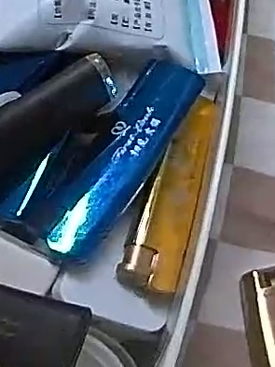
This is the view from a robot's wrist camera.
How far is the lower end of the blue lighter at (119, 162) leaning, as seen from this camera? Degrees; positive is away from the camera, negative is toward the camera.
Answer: -23
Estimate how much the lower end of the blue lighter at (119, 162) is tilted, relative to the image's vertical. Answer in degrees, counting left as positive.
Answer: 34
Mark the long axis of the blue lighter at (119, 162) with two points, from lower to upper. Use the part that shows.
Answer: (53, 255) and (181, 65)
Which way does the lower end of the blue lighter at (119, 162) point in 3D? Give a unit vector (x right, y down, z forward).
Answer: [-0.48, 0.80, -0.35]
